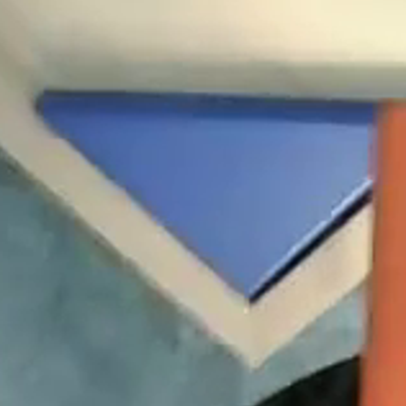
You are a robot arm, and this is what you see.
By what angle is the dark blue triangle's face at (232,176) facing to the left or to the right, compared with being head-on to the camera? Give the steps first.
Normal (right, down, forward): [-0.24, 0.38, -0.89]
Result: left by 14°

